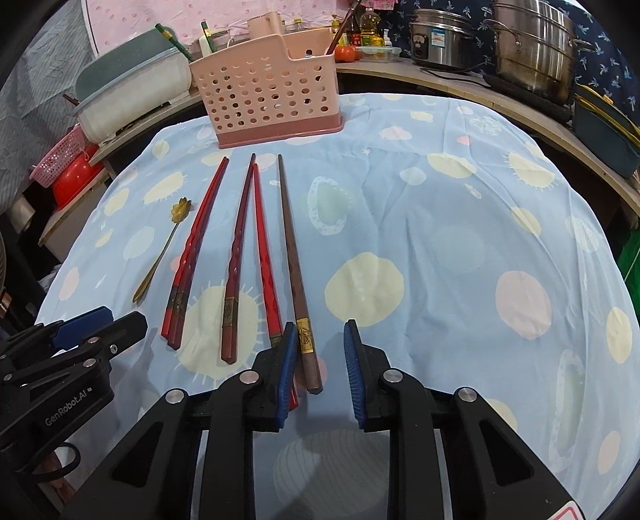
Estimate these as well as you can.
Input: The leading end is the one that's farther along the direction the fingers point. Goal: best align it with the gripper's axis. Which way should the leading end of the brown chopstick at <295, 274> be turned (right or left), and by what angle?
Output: Turn it right by 13°.
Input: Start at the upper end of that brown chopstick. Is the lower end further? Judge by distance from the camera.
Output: Nope.
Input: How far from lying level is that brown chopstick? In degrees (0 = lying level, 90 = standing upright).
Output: 2°.
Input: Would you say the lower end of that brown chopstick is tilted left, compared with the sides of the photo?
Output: Nope.
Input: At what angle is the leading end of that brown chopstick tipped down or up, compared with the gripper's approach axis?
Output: Up by 36°.
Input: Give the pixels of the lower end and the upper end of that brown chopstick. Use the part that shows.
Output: <315, 394> and <280, 154>
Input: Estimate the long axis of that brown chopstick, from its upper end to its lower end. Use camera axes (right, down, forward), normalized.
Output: x=0.18, y=0.74, z=-0.65
